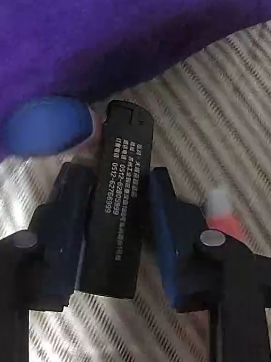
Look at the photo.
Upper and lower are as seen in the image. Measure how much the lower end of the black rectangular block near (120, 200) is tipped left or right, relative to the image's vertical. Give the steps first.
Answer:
Ends: lower (106, 297); upper (133, 101)
Result: 8 degrees left
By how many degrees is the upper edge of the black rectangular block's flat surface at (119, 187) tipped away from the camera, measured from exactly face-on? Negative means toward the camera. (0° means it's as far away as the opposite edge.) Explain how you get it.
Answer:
Normal (right, down, forward): x=0.21, y=-0.27, z=-0.94
Result: 15
